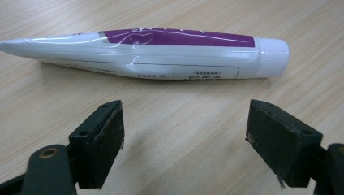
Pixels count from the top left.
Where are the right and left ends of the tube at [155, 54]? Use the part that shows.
[288, 60] and [0, 48]
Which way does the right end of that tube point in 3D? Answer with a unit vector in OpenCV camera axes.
[1.00, 0.04, 0.02]
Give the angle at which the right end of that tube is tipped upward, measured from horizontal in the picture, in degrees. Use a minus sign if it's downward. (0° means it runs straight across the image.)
-2
